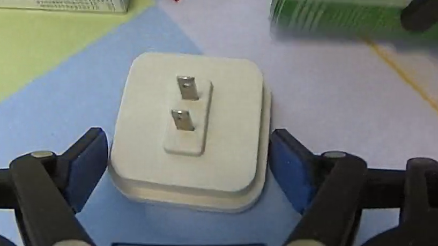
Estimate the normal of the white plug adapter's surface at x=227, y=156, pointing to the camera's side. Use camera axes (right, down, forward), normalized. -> (-0.02, -0.31, -0.95)
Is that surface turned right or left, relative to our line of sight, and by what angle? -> 0°
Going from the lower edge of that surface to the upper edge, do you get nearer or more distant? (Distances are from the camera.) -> More distant
